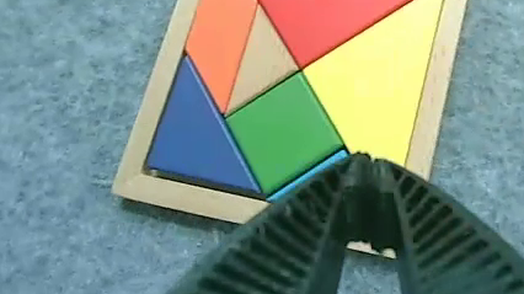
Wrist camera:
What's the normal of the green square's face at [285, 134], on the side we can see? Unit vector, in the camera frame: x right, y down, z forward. (-0.32, -0.12, -0.94)
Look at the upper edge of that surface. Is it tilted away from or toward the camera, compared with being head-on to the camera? Away.
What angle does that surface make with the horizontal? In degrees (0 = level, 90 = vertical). 1 deg.
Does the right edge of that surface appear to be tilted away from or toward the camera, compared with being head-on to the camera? Toward.
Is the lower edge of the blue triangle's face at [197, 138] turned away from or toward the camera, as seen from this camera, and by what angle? 8 deg toward.
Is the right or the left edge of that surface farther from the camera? Left.
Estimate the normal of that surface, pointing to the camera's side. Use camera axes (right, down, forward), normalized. (-0.33, -0.11, -0.94)
